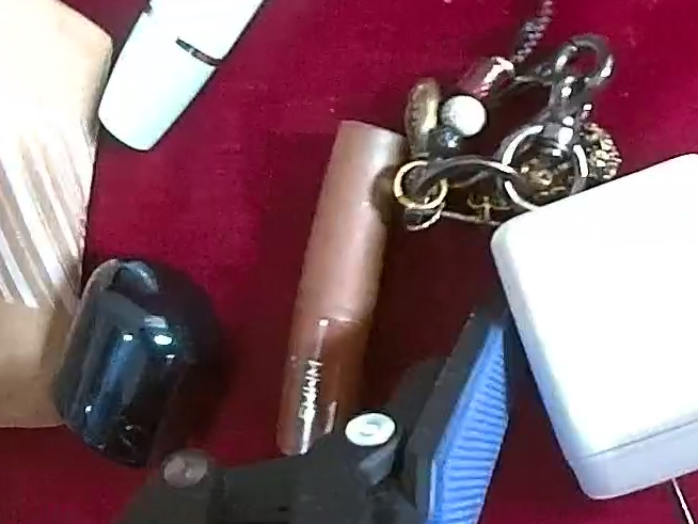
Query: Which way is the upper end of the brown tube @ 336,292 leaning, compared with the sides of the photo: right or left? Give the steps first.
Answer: Ends: upper 373,125; lower 312,460
Result: right
